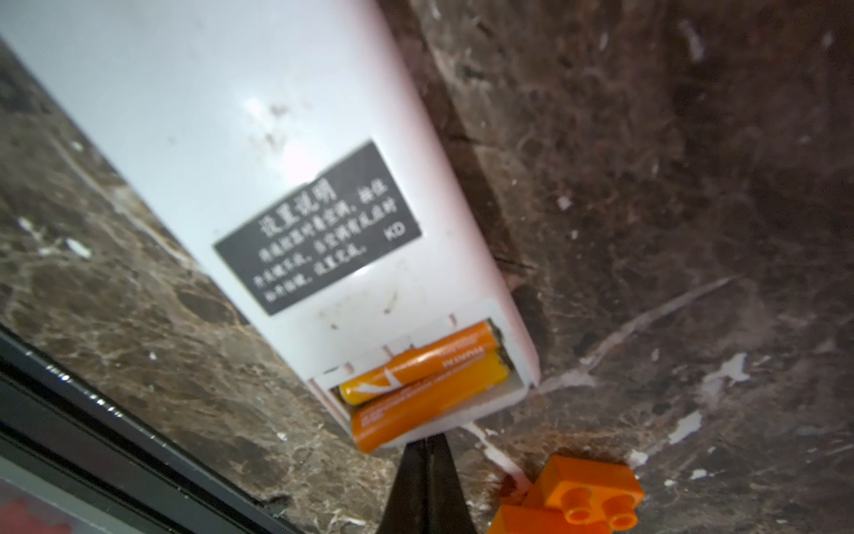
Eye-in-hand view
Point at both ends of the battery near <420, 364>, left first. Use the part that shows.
<341, 398> and <494, 331>

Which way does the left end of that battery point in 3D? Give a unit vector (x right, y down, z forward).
[-0.88, 0.43, 0.20]

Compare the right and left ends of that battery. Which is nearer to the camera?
right

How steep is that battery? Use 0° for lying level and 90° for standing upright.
0°

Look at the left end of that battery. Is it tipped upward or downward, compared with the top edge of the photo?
down

